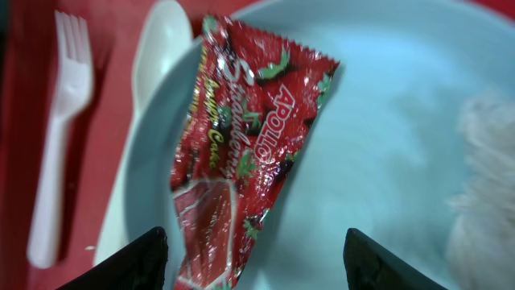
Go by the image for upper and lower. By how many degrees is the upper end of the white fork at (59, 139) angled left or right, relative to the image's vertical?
11 deg right

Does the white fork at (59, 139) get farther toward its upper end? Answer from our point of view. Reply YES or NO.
NO

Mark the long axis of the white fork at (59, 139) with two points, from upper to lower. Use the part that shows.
(82, 19) and (34, 269)

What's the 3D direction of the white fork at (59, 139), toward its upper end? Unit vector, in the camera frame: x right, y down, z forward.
[0.31, -0.94, -0.16]

